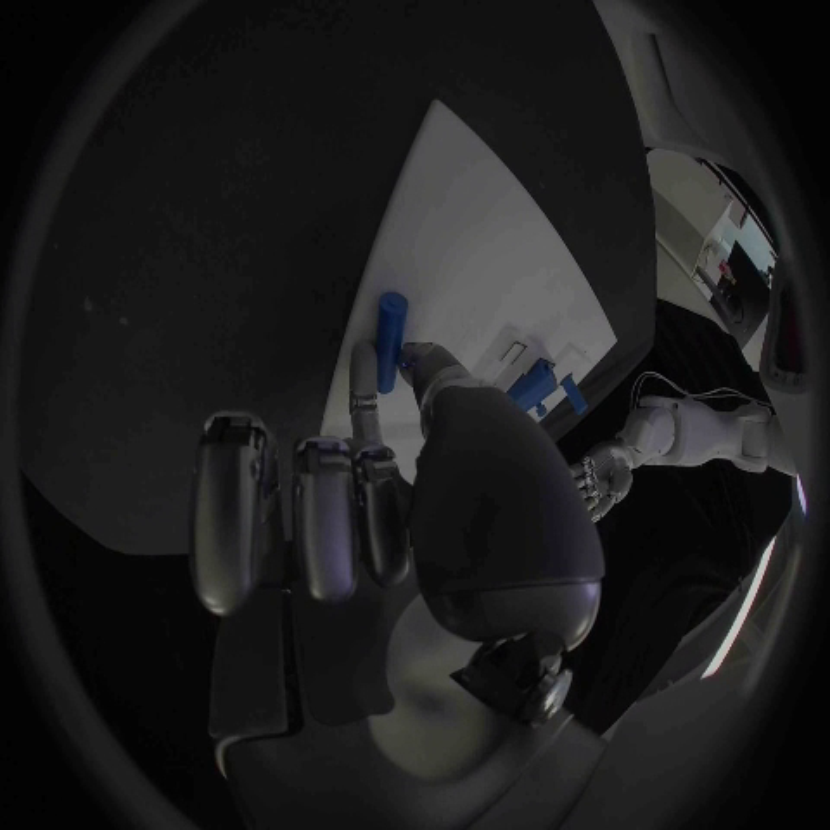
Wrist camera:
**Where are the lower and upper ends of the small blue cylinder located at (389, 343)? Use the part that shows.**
(384, 393) and (395, 291)

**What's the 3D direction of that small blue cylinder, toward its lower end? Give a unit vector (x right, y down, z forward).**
(-0.18, 0.60, 0.78)

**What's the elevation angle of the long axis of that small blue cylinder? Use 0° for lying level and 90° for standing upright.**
1 deg

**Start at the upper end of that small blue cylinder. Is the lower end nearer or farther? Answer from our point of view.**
farther

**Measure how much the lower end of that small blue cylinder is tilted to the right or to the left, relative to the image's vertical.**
left by 6 deg

